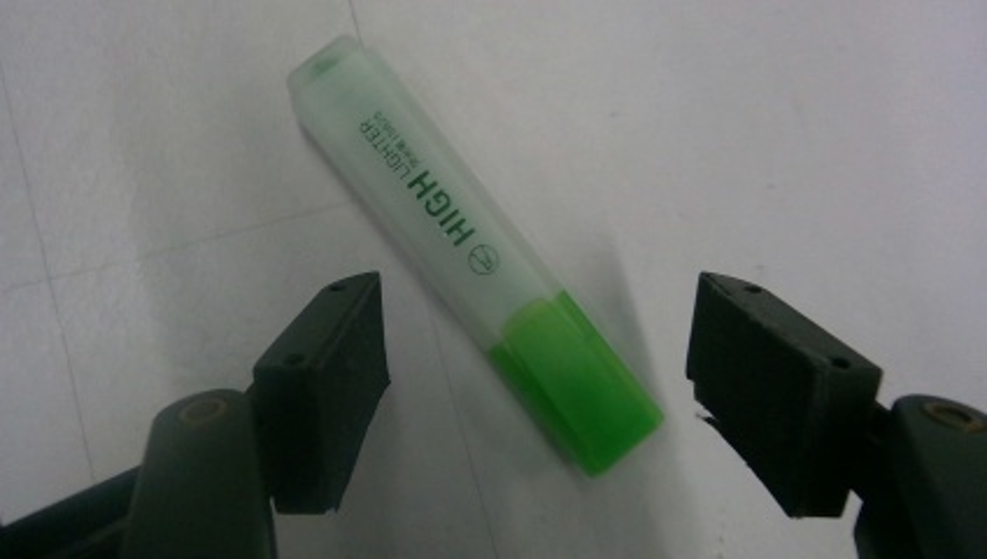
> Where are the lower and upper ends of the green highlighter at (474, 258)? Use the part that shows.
(626, 453) and (315, 54)
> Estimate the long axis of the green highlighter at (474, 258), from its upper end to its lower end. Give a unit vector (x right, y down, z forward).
x=0.61, y=0.79, z=-0.01
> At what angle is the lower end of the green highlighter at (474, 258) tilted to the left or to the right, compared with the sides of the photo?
Right by 38 degrees
